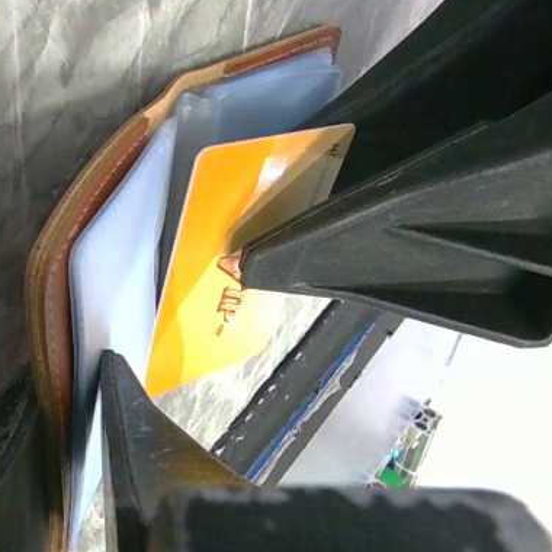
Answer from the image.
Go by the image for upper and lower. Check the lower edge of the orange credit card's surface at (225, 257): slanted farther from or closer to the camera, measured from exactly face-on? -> farther
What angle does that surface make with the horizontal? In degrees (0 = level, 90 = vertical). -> 18 degrees
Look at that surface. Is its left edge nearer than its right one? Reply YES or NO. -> YES
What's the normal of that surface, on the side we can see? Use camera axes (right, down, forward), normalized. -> [0.60, 0.61, -0.51]
